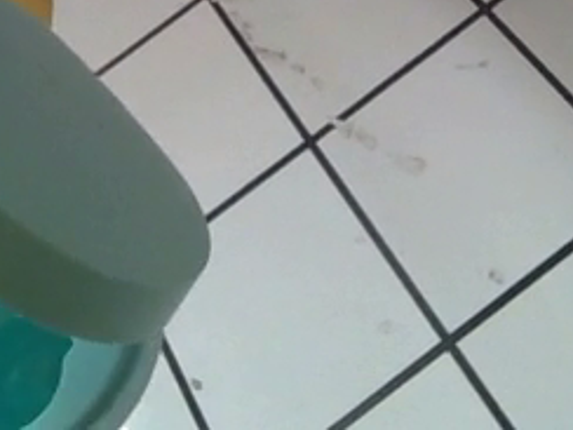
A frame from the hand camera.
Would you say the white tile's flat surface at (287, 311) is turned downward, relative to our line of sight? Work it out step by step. Normal (right, down, forward): x=-0.30, y=-0.25, z=-0.92
Result: Nope.
